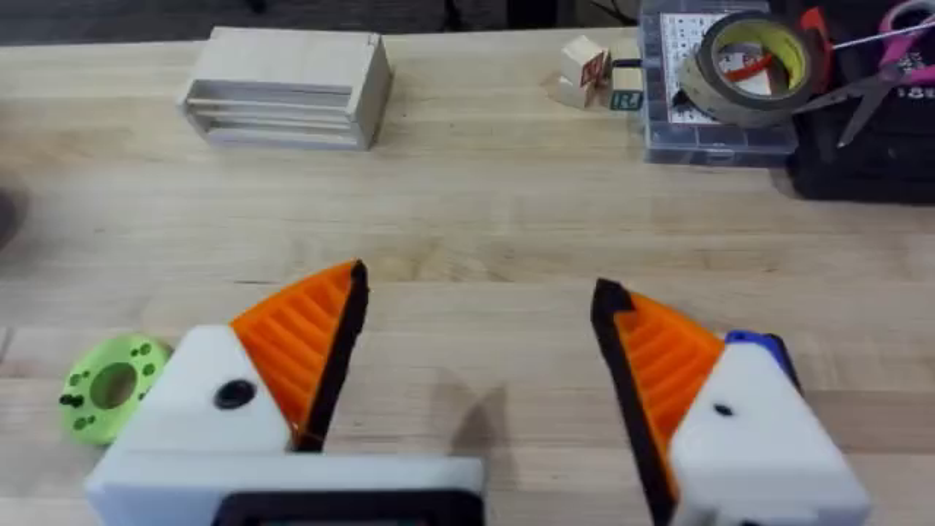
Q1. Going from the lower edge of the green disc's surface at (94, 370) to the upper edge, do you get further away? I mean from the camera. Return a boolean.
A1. True

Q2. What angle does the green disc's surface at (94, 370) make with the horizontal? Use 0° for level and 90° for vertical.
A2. 1 degree

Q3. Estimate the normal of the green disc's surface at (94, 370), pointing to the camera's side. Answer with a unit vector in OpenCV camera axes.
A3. x=-0.05, y=-0.43, z=-0.90

